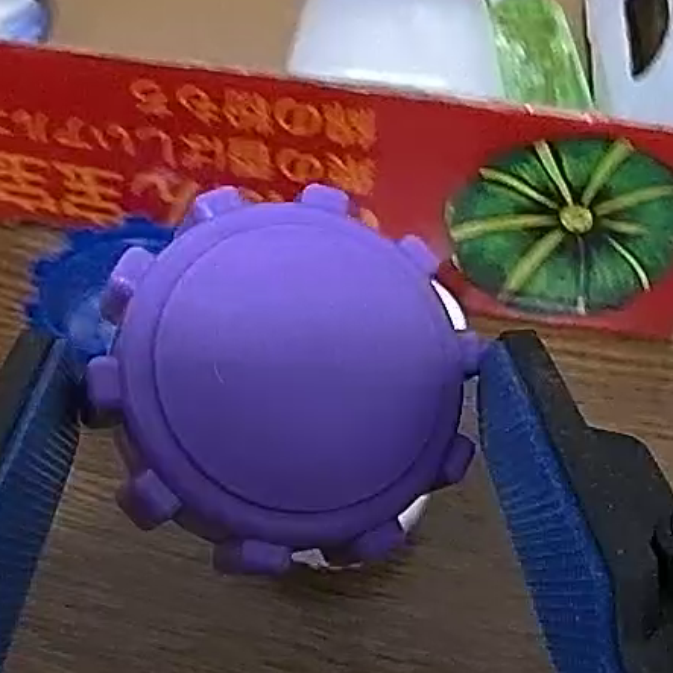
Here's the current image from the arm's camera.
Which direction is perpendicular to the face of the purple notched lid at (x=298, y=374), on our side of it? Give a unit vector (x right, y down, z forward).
(0.23, -0.29, -0.93)

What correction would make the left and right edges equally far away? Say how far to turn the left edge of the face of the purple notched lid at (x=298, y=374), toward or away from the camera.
Turn it away from the camera by 11°.

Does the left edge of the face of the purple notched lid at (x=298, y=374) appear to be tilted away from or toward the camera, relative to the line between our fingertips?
Toward the camera.

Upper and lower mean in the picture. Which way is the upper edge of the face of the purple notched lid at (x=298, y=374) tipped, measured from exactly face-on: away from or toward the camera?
Away from the camera.

